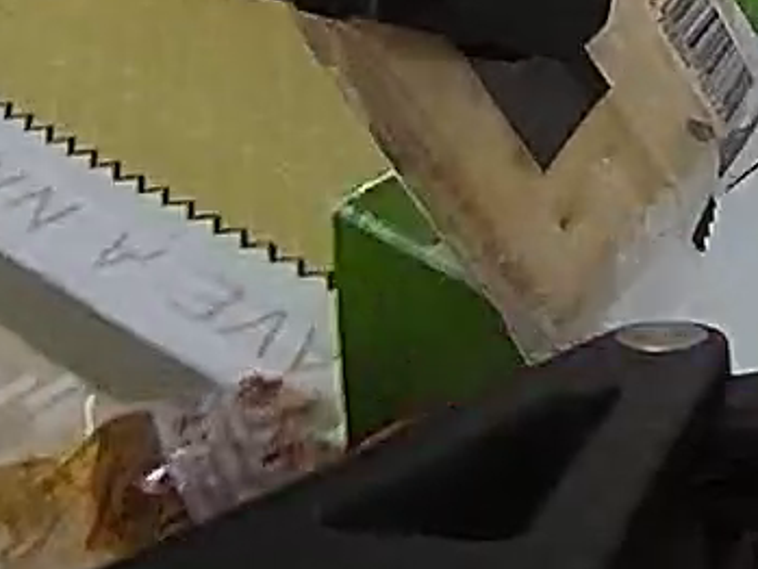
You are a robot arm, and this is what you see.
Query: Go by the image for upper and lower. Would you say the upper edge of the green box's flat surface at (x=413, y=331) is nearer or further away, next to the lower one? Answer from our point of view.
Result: nearer
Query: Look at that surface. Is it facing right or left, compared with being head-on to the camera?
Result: left
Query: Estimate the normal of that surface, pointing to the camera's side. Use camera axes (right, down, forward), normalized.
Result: (-0.66, 0.45, -0.60)
